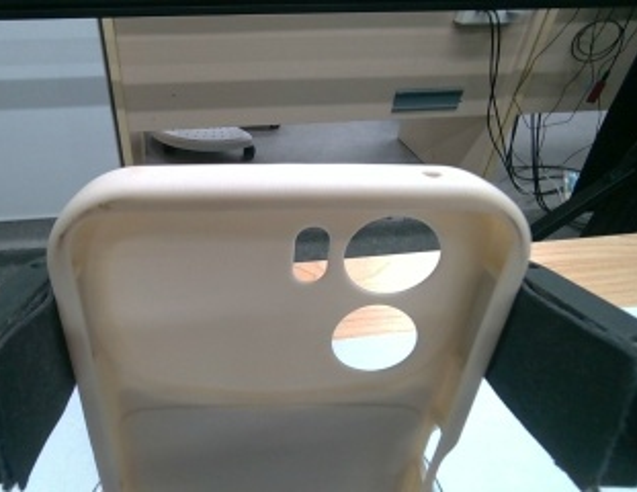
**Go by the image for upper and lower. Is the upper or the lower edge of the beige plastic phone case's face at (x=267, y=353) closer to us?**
The upper edge.

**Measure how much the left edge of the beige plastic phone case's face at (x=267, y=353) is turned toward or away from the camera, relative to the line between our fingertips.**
Toward the camera by 3°.

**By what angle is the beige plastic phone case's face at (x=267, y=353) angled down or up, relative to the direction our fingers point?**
Down by 10°.

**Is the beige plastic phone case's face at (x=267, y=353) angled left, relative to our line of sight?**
No.

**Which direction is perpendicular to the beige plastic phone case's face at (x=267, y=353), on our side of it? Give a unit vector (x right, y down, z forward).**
[0.23, 0.48, -0.85]

